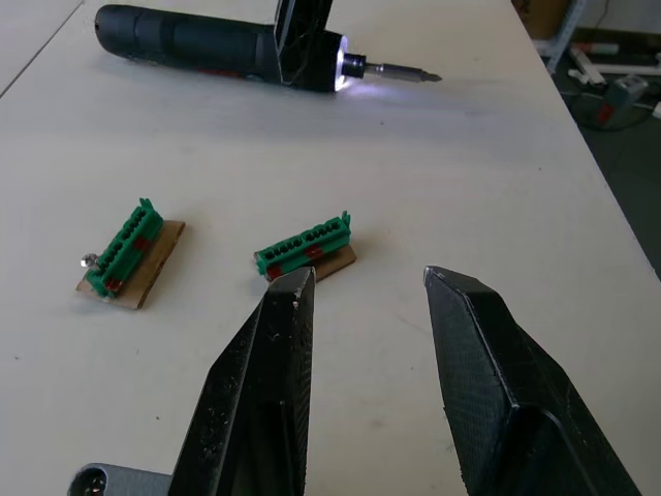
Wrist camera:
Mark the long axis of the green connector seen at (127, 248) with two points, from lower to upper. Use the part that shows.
(96, 293) and (157, 205)
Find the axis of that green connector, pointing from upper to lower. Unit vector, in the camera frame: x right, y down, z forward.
[-0.24, 0.77, -0.60]
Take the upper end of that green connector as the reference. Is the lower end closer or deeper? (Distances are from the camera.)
Closer
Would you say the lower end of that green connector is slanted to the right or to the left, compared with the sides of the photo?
Left
